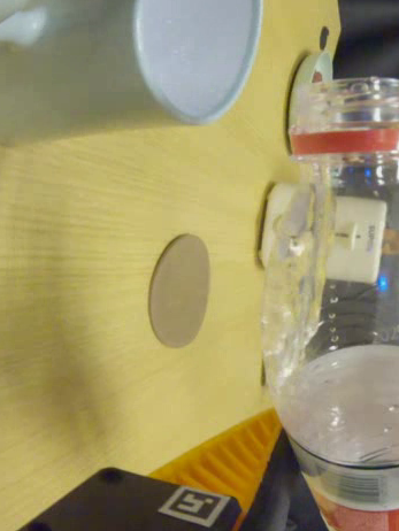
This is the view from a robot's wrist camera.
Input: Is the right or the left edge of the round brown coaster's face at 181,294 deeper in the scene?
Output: Right
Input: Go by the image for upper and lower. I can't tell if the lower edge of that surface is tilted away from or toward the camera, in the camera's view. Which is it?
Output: Away
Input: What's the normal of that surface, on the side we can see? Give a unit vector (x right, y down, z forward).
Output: [0.86, 0.10, -0.49]
